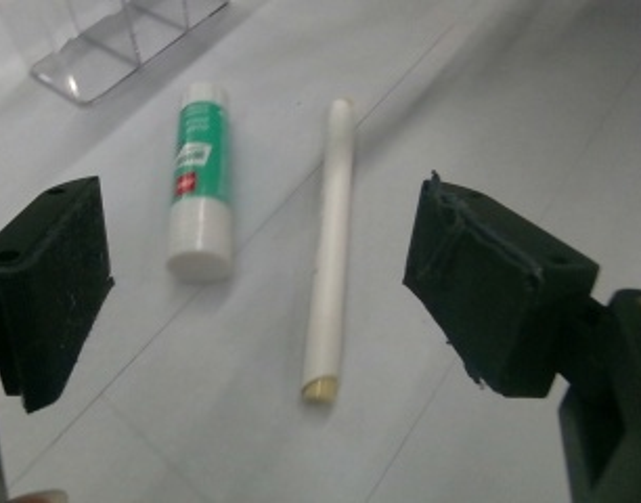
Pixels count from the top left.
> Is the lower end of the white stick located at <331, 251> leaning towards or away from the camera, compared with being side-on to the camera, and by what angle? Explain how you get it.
Ends: lower <319, 402>; upper <342, 99>
Axis, upper to lower (right, down, forward): (-0.08, 0.85, -0.53)
Result: 36° towards.
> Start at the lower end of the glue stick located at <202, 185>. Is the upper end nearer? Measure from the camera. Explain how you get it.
Ends: upper <204, 82>; lower <200, 282>
Axis, lower to upper (right, down, forward): (-0.11, -0.87, 0.49)
Result: No.
